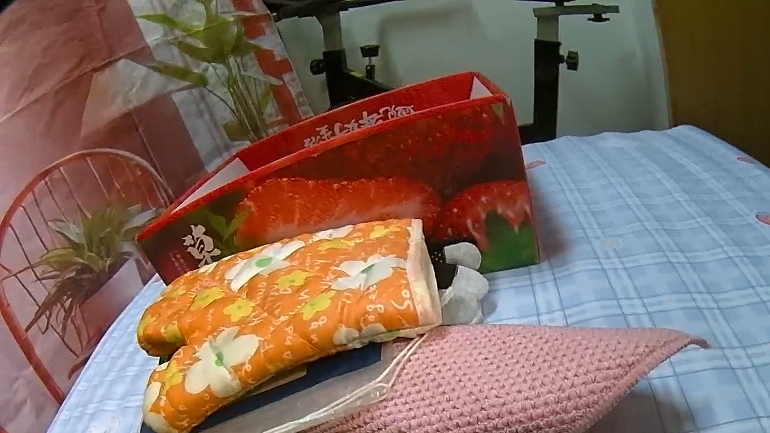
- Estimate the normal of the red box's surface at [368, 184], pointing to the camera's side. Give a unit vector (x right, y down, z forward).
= [-0.11, 0.42, -0.90]
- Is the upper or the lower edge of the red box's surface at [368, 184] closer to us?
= Upper
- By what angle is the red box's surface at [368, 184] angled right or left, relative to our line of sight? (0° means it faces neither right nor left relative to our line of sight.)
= Left by 9°
